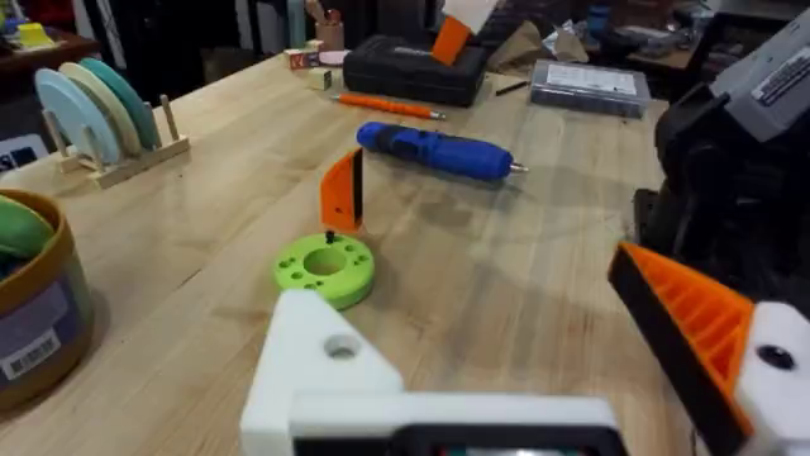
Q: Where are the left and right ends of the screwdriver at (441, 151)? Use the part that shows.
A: (357, 130) and (526, 173)
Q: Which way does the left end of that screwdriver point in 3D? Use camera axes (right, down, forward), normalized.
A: x=-0.89, y=-0.29, z=0.34
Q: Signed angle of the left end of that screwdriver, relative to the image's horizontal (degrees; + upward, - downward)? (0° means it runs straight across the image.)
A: 14
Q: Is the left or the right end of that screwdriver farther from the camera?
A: The left end
